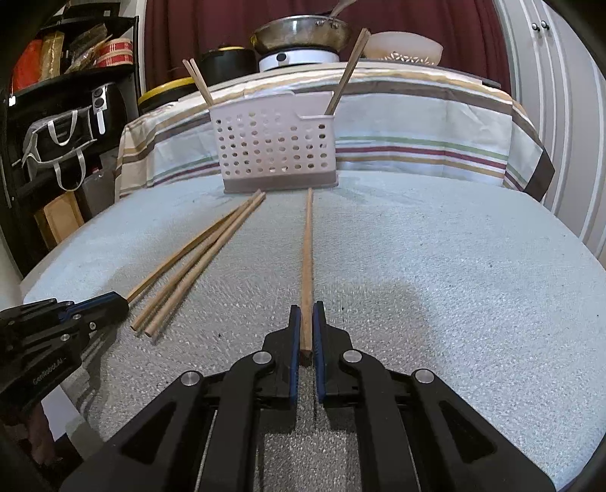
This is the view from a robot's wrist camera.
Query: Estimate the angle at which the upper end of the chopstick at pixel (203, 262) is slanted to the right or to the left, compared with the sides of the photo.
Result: 39° to the right.
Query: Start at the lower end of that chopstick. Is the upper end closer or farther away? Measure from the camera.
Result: Farther away.
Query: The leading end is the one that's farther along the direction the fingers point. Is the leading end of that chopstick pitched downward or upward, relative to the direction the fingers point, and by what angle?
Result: 21° upward.
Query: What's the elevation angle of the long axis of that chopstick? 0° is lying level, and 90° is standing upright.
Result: 1°.
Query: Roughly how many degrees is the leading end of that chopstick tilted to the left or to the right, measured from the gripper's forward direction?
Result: 12° to the right.
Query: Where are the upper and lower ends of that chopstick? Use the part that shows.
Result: (265, 193) and (148, 336)
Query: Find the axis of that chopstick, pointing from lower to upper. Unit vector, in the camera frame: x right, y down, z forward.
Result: x=0.20, y=-0.54, z=0.82
